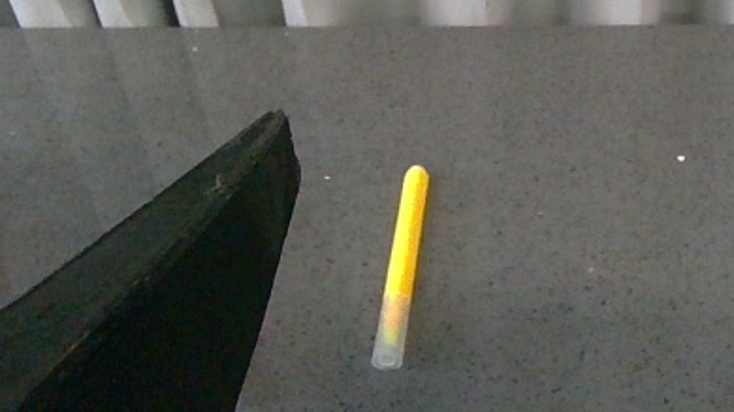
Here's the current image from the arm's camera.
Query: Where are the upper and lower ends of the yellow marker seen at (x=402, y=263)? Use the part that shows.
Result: (x=418, y=166) and (x=385, y=368)
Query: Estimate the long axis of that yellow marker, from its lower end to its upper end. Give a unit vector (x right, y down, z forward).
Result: (0.15, -0.76, 0.63)
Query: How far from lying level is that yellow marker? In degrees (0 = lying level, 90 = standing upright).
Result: 5°
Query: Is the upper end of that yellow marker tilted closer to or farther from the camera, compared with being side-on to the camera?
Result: farther
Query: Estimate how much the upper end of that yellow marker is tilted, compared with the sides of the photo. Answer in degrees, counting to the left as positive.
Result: -9
